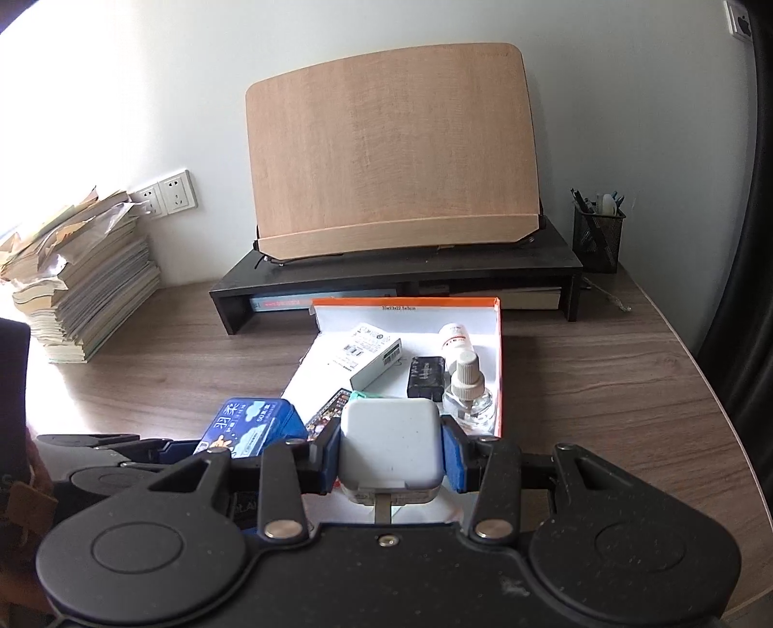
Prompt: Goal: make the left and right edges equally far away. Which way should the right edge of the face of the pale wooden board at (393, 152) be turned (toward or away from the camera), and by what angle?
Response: Turn it 10 deg away from the camera

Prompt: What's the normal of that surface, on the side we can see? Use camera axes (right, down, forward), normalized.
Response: (-0.18, 0.31, -0.93)

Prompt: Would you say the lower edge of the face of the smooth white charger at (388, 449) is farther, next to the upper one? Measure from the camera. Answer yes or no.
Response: No

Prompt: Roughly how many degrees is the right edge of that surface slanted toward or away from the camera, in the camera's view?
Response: 1 deg toward the camera

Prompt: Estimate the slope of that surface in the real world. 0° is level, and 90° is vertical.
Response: 12 deg

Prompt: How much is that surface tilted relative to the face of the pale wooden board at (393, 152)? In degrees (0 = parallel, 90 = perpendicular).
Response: 66 deg

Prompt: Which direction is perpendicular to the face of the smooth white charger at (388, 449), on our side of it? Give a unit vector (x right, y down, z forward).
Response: (-0.03, -0.74, -0.67)

